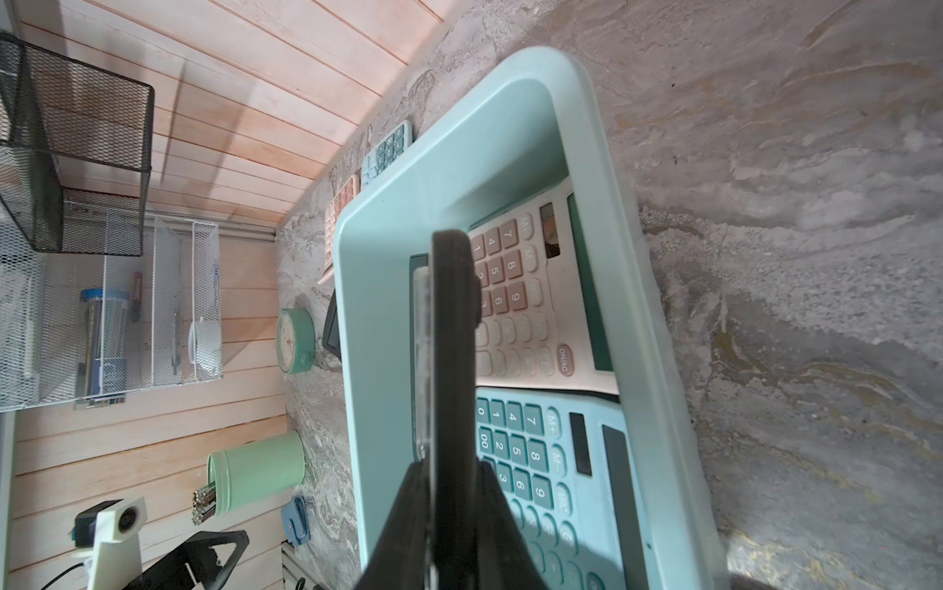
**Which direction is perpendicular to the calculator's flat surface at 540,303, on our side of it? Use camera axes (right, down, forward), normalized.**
(-0.75, 0.02, -0.66)

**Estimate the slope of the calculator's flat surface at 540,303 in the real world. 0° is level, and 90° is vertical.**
6 degrees

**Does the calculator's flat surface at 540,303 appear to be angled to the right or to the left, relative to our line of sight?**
left

